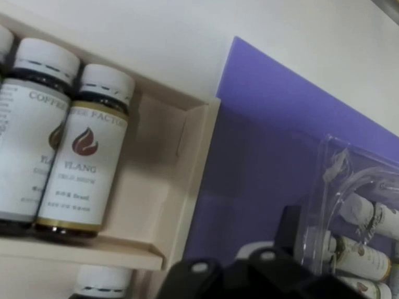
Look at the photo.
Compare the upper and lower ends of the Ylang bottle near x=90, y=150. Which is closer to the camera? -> lower
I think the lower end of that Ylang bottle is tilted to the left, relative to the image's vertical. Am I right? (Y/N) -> Y
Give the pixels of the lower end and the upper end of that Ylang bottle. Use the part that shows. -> x=69, y=236 and x=111, y=67
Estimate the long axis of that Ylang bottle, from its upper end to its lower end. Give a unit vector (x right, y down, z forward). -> (-0.19, 0.96, -0.20)
